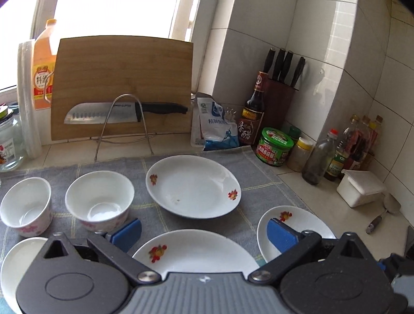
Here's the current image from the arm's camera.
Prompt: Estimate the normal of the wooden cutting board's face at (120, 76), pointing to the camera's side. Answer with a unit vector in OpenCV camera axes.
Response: [0.46, 0.17, -0.87]

